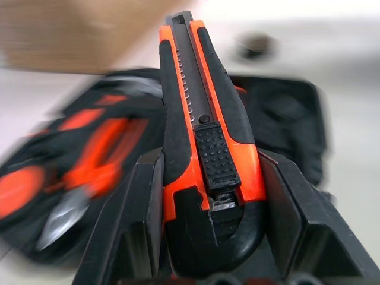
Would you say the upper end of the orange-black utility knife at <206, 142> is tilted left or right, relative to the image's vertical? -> Left.
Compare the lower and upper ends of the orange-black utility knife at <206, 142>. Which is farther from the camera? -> The upper end.
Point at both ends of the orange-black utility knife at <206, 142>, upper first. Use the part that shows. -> <186, 11> and <225, 275>
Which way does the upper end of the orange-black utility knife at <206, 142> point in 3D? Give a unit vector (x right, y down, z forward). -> x=-0.07, y=-0.76, z=0.65
